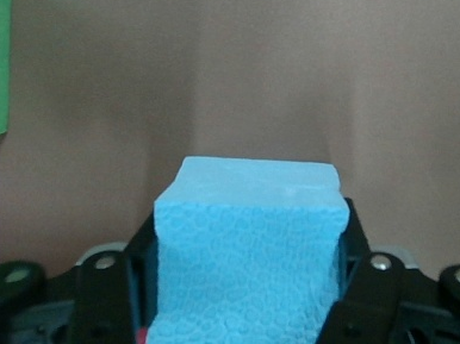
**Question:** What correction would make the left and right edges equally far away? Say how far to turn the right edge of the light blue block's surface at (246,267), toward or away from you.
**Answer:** turn it away from me by 1°

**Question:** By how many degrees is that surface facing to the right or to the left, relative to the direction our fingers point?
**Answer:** right by 3°

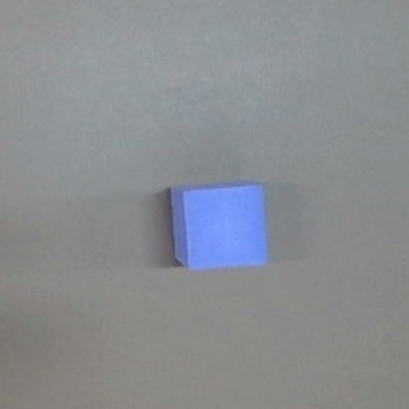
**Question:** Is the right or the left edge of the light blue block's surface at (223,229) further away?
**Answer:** right

